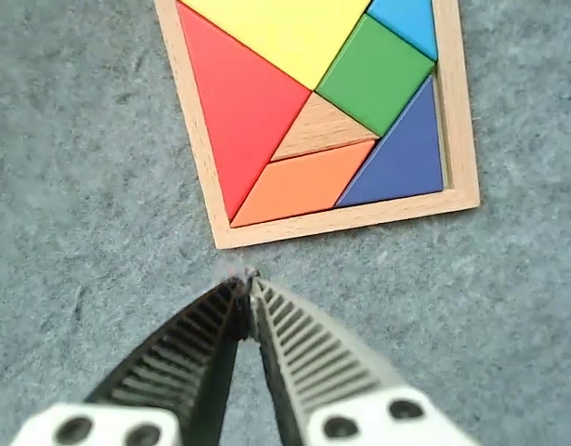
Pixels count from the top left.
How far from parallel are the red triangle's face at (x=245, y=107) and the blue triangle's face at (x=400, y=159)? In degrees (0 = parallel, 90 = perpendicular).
4°.
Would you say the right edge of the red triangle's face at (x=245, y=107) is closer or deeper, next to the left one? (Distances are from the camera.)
Closer.
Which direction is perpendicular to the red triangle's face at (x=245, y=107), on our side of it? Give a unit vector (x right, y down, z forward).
[-0.11, 0.24, -0.96]
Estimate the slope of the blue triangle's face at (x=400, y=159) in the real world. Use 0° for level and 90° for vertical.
4°.
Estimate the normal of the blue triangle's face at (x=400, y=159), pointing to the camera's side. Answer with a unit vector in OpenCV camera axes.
[-0.04, 0.25, -0.97]
